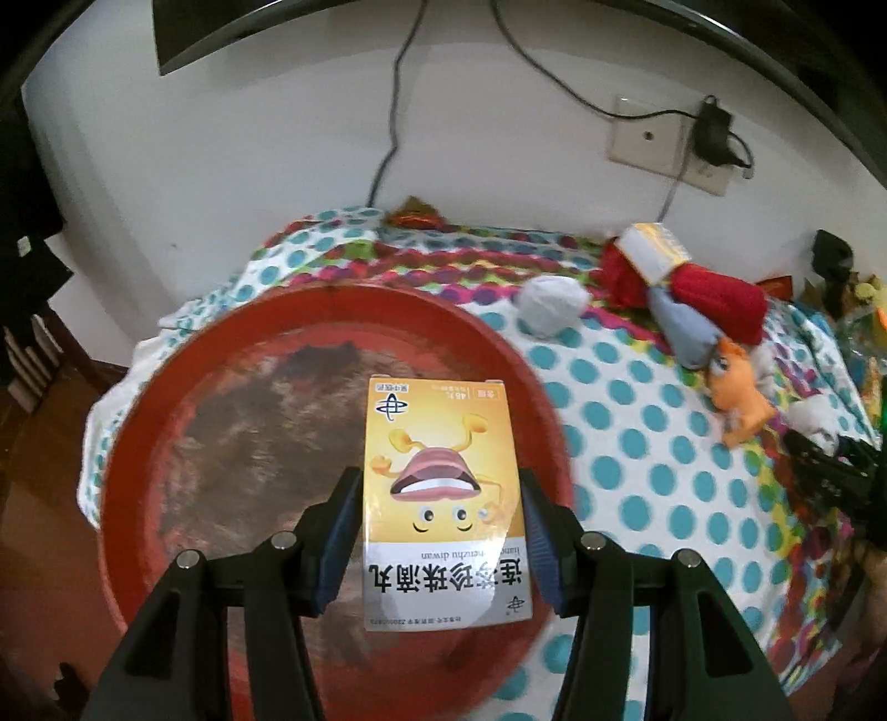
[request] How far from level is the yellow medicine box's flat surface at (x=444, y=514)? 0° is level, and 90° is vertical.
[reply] 11°
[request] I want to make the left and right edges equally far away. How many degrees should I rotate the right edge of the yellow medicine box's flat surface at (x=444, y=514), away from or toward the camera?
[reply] Turn it 3° toward the camera
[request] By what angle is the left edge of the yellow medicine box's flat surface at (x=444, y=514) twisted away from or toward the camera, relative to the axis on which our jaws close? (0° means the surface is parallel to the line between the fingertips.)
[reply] 1° toward the camera
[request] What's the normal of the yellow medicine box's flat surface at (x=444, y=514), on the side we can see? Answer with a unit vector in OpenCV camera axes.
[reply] (0.05, -0.52, -0.85)
